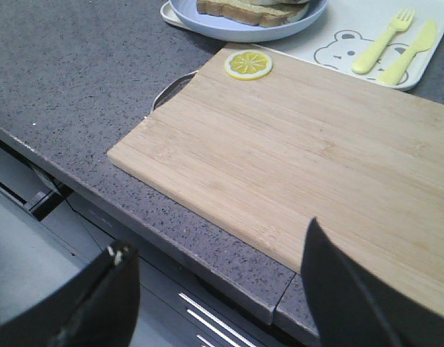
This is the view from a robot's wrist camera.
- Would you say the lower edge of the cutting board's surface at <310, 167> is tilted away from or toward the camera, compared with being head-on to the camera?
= Toward.
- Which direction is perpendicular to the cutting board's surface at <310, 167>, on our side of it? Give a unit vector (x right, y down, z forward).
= x=-0.05, y=-0.61, z=-0.79
